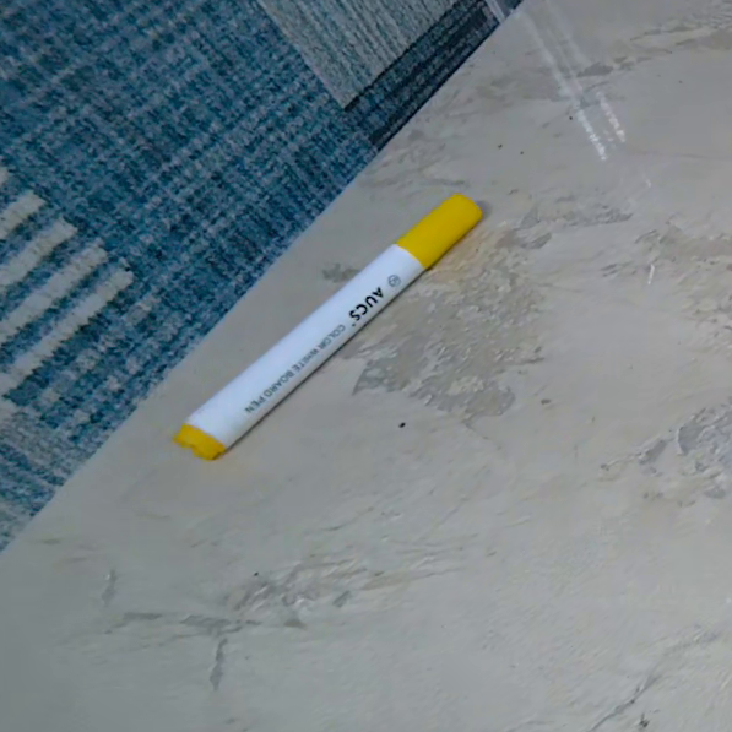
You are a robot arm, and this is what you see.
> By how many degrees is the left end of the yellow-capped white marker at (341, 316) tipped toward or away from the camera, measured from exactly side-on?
15 deg toward the camera
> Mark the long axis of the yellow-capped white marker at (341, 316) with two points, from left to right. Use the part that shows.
(189, 450) and (472, 200)
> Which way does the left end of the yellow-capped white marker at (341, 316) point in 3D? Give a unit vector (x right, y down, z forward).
x=-0.63, y=0.74, z=-0.23
